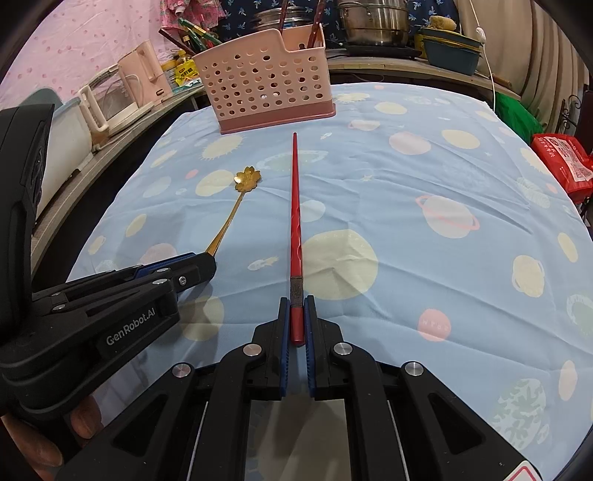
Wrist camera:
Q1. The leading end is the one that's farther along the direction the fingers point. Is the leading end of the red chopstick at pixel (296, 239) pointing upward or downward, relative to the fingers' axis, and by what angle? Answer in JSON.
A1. {"direction": "up", "degrees": 37}

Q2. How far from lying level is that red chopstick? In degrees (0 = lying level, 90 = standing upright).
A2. 1°

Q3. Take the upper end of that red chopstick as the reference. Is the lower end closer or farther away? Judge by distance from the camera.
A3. Closer

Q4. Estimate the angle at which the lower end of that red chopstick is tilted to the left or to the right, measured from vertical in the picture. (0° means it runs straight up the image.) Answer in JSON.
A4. {"direction": "right", "degrees": 1}

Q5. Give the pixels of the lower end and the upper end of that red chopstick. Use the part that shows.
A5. (297, 346) and (294, 132)

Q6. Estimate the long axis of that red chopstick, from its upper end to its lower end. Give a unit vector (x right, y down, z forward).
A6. (0.01, 0.76, -0.65)

